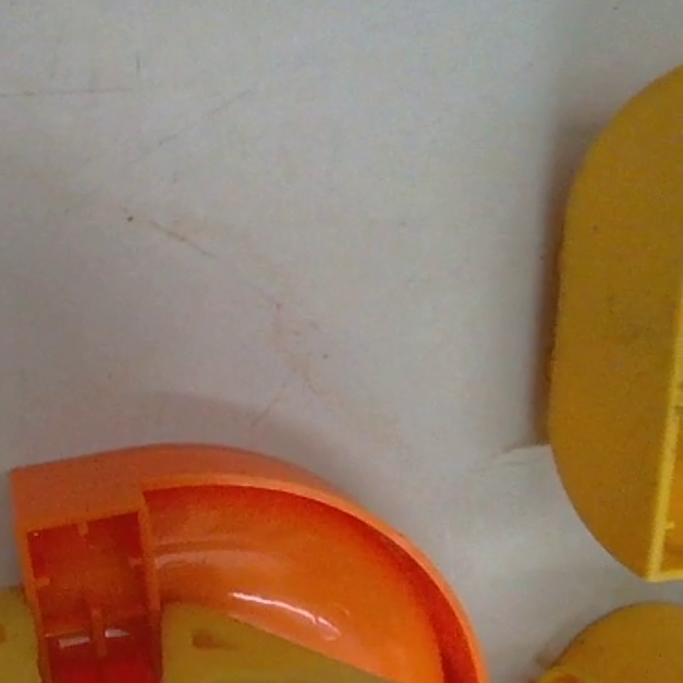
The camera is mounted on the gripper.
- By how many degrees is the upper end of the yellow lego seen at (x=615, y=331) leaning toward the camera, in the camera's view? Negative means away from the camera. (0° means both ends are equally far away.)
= 5
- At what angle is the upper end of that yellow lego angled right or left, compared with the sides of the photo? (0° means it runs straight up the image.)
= 0 degrees.
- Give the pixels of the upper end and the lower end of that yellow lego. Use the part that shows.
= (x=617, y=81) and (x=613, y=574)
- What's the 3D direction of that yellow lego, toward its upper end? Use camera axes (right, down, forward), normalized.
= (-0.04, -1.00, -0.09)
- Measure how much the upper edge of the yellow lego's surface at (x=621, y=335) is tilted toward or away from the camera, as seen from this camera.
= 5 degrees toward the camera.
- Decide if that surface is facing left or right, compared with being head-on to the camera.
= Left.
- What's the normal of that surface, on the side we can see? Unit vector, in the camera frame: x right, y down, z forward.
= (-0.88, 0.07, -0.46)
